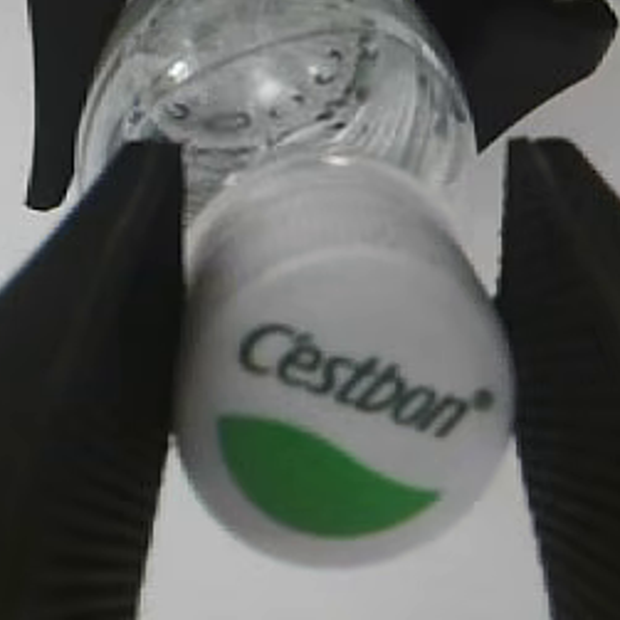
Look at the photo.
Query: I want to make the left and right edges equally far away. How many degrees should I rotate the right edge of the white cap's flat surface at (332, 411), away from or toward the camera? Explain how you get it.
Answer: Normal (right, down, forward): x=0.02, y=0.41, z=-0.91
Result: turn it toward the camera by 2 degrees
